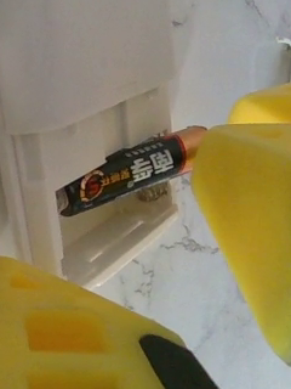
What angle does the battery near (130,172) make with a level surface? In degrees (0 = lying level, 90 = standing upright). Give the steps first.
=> Ends: left (56,206); right (210,136)
Axis, right to left (right, down, forward): x=-0.72, y=0.37, z=-0.58
Up: x=0.87, y=0.13, z=-0.48
Result: 18 degrees
